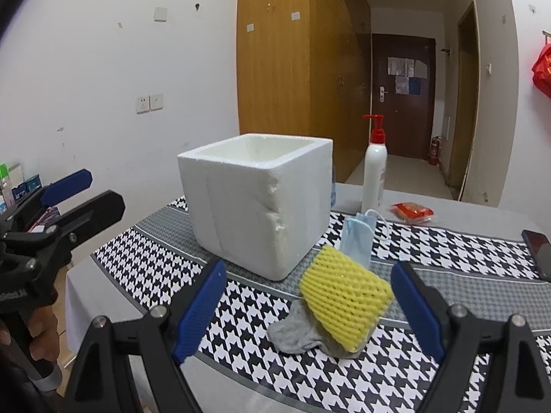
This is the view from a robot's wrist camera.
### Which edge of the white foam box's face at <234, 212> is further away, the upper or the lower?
The lower edge.

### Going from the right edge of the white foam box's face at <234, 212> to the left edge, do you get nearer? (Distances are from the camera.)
No.

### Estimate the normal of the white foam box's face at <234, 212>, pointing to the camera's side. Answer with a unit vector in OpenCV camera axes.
(-0.54, 0.41, -0.73)

